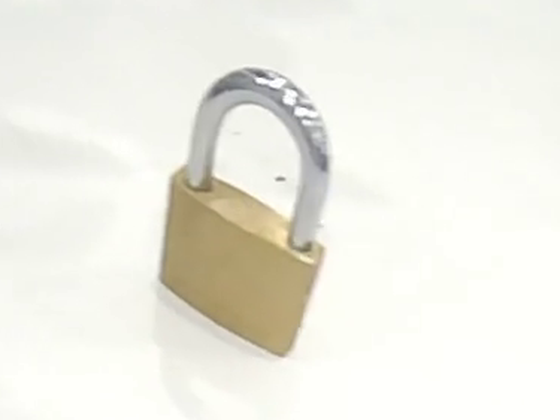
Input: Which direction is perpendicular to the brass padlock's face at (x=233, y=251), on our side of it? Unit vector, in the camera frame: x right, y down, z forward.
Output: (-0.45, 0.34, -0.83)
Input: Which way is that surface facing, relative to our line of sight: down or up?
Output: Down.
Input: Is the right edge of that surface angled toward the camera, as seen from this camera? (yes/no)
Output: Yes.
